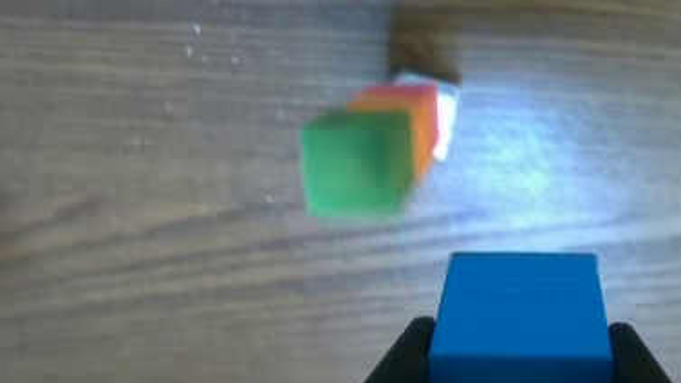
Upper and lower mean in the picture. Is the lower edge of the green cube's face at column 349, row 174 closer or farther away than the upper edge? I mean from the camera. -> Farther away
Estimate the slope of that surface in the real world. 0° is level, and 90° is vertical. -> 6 degrees
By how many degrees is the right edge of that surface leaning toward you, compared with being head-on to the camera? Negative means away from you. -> 11
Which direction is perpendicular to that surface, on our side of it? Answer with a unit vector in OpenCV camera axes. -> x=-0.20, y=0.30, z=-0.93
